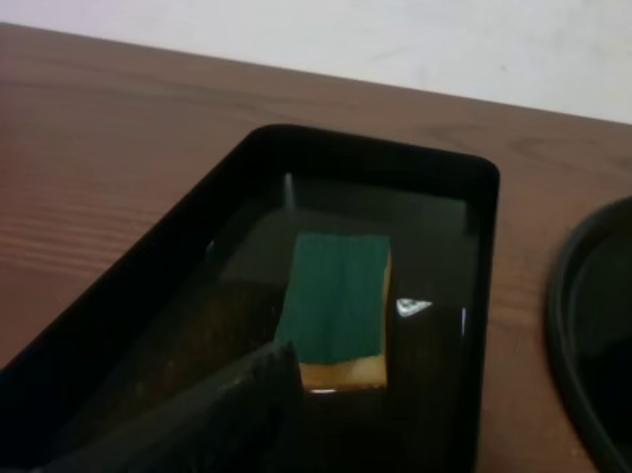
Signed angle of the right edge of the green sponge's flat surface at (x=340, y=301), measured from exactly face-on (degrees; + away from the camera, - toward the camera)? -2
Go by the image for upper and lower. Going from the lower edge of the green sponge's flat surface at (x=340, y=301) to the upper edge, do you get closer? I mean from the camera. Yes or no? No.
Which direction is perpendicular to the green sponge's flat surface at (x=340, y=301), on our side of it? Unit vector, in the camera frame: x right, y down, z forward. (-0.04, -0.76, -0.65)
